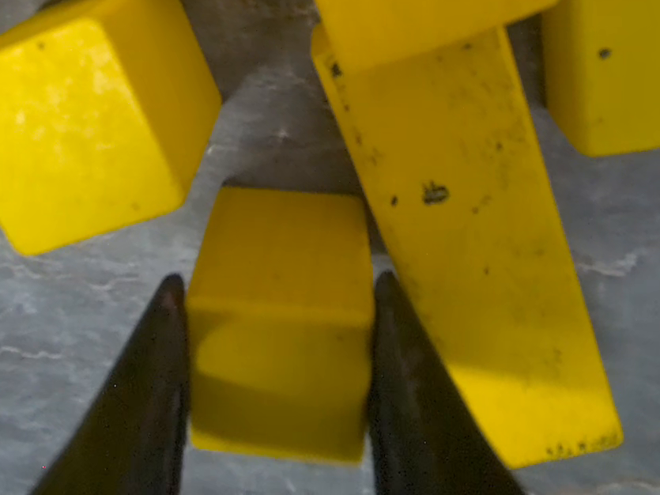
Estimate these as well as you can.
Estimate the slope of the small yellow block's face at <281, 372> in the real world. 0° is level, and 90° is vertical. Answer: 3 degrees
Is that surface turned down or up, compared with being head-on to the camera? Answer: down
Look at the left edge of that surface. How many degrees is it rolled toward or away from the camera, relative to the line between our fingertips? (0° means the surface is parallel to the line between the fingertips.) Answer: 5 degrees away
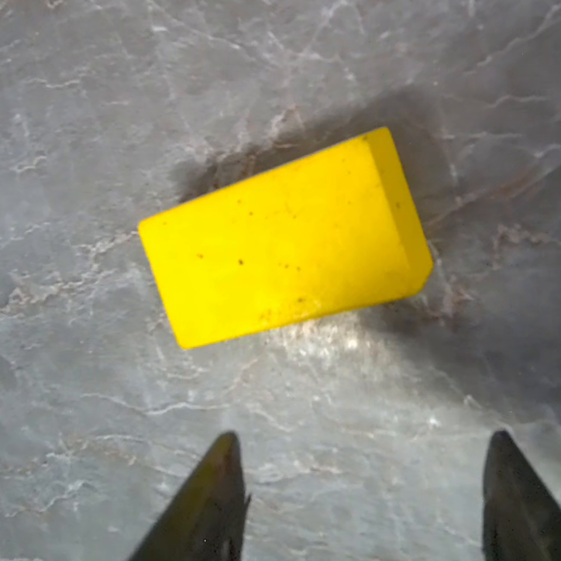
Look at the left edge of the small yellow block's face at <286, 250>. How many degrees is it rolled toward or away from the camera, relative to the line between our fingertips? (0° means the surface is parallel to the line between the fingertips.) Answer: 20 degrees away
